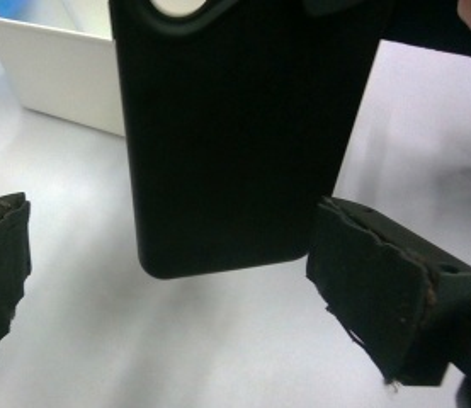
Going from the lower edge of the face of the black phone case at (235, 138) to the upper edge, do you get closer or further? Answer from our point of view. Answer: Closer
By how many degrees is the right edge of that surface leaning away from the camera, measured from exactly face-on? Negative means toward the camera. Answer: 19
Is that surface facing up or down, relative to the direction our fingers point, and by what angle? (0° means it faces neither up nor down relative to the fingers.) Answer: Down by 19 degrees
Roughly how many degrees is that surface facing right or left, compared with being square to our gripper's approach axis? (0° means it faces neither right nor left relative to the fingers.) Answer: Right by 4 degrees
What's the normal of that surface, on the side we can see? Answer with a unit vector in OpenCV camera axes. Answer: [0.28, 0.59, -0.76]
